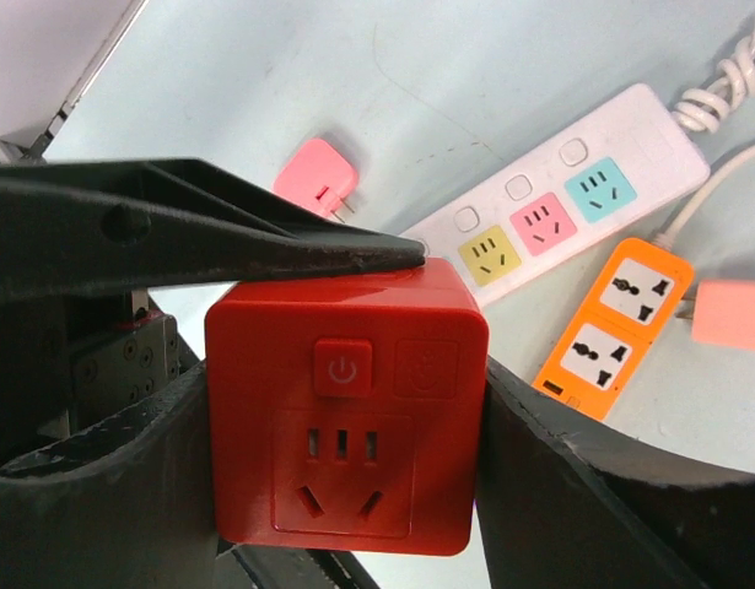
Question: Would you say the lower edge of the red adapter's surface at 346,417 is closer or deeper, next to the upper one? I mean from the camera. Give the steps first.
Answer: Normal (right, down, forward): (0.02, 0.14, -0.99)
Result: Deeper

